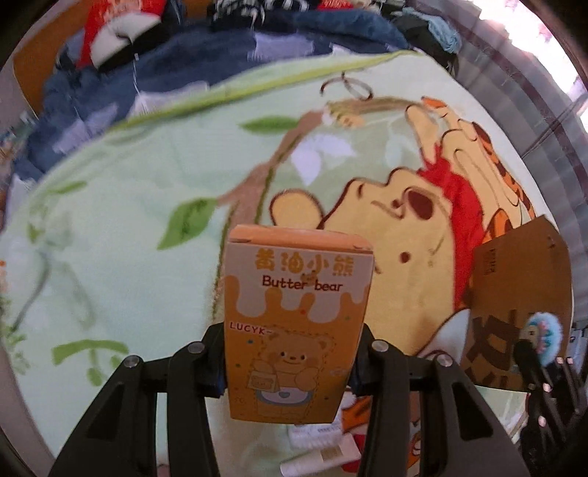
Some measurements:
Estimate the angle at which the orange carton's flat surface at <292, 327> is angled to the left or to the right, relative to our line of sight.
0°

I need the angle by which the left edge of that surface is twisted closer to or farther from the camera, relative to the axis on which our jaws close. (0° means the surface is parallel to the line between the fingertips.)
1° farther from the camera

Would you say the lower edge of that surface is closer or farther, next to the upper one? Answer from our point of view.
Farther

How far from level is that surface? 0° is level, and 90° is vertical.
25°

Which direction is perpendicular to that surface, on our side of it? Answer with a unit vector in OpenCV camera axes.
(0.00, 0.10, -0.99)

